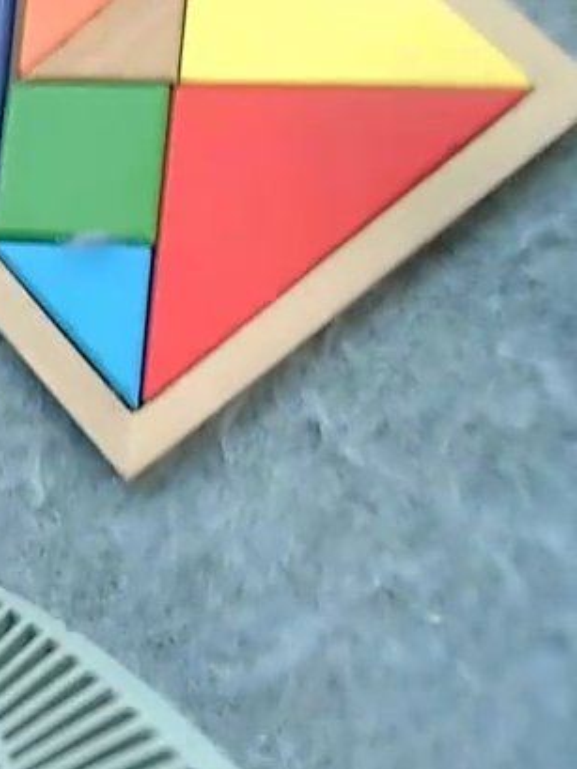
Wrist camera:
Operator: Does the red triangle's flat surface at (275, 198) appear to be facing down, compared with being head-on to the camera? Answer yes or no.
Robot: No.
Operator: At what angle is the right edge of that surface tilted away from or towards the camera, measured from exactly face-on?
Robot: Away by 8 degrees.
